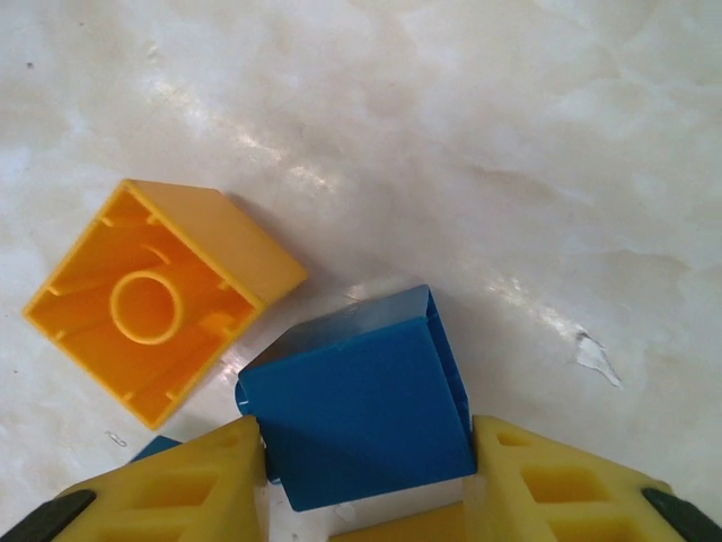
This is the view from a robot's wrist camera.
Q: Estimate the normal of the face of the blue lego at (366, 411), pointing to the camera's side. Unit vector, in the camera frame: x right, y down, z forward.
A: [-0.13, 0.18, -0.98]
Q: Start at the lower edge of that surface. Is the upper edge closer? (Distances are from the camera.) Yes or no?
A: Yes
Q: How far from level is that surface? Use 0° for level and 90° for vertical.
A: 4 degrees
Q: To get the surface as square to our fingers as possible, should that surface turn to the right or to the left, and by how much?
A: Turn it to the right by 8 degrees
